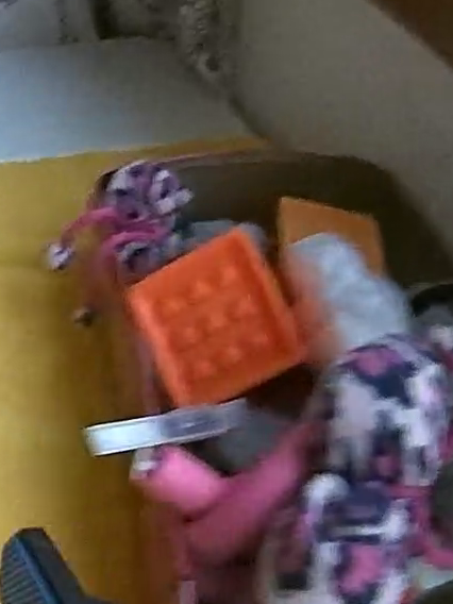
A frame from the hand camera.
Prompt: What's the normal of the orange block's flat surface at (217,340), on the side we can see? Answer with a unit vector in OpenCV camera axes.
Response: x=-0.14, y=-0.05, z=-0.99

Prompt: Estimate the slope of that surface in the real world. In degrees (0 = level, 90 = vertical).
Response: 46°

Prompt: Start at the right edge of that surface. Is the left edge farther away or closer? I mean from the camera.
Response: farther away

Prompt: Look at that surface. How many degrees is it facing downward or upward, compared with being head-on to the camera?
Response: 0°

